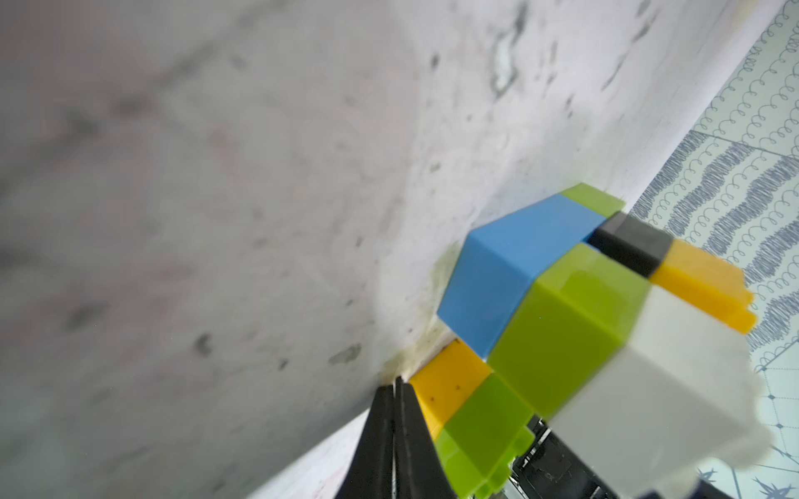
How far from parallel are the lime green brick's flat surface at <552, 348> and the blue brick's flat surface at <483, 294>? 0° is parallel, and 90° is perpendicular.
1°
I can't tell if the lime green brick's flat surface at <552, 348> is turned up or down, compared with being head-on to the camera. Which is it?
down
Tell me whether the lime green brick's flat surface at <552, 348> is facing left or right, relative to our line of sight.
left
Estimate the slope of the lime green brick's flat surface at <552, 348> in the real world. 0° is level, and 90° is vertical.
89°
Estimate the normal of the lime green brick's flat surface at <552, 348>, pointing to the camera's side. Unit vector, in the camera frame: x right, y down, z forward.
(-0.71, 0.24, -0.66)
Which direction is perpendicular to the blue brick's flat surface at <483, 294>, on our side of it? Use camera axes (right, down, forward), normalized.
(-0.72, 0.24, -0.65)
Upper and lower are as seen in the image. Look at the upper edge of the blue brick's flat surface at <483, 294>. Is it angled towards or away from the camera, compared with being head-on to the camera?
towards the camera
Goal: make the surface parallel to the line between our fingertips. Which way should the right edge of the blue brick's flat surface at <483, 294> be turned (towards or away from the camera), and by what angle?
turn it away from the camera by 47°
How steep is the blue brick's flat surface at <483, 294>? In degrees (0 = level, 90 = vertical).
90°
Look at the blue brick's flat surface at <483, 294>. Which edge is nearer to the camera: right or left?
the right edge
